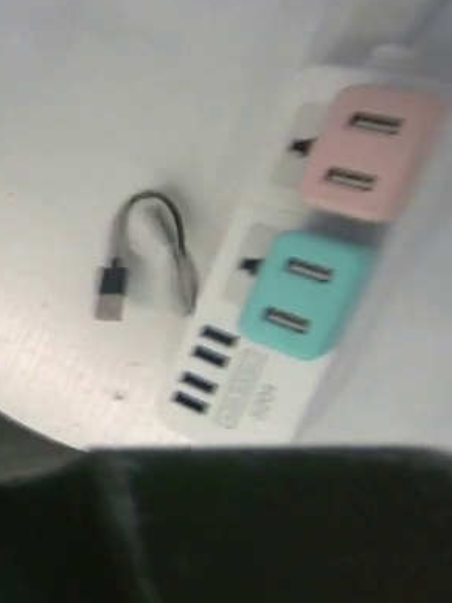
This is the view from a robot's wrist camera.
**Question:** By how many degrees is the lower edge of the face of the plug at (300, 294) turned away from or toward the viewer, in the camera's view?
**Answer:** away by 4°

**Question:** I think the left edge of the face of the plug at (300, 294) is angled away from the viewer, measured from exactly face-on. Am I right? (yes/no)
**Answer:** yes

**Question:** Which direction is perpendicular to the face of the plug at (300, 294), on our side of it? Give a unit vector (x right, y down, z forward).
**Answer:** [-0.25, 0.08, -0.96]

